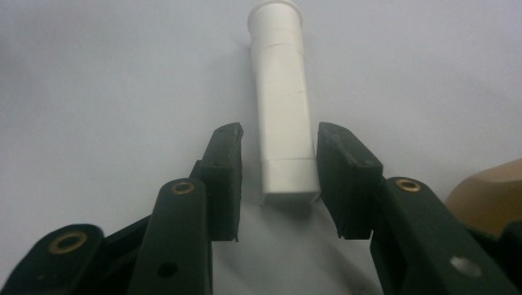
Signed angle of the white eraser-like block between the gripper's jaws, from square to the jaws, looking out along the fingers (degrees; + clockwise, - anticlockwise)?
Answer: -5
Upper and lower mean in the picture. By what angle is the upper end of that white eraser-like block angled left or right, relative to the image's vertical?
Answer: left by 7°
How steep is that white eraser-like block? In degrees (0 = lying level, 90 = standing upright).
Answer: 2°
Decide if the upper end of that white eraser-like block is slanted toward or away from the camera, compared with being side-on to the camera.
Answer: away
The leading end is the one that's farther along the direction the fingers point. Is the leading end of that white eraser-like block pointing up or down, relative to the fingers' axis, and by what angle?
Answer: up by 47°
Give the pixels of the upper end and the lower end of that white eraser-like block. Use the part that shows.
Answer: column 270, row 0 and column 294, row 203
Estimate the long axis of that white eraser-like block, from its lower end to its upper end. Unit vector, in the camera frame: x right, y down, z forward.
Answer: (-0.06, -0.91, 0.41)
